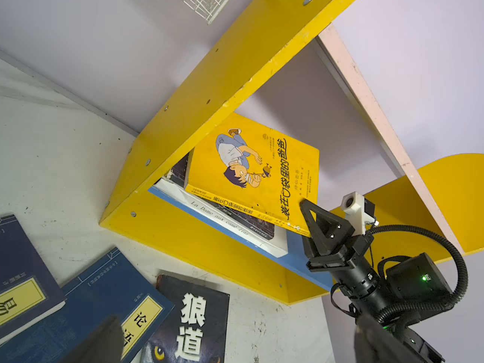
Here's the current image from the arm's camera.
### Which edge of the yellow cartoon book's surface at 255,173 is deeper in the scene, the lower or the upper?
The upper edge

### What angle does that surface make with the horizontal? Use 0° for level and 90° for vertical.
24°

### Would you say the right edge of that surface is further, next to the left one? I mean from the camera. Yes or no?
Yes

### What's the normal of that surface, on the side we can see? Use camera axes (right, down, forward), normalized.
x=0.43, y=-0.39, z=-0.82

